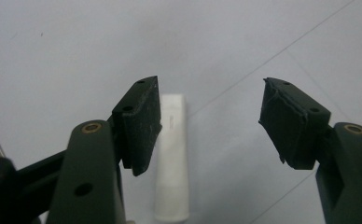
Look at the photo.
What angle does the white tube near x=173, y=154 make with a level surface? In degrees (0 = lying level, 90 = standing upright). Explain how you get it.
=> Ends: upper x=173, y=94; lower x=172, y=222
Axis, lower to upper (right, down, forward): [0.01, -0.99, 0.11]
Up: [-0.13, -0.19, -0.97]
Result: 5°.
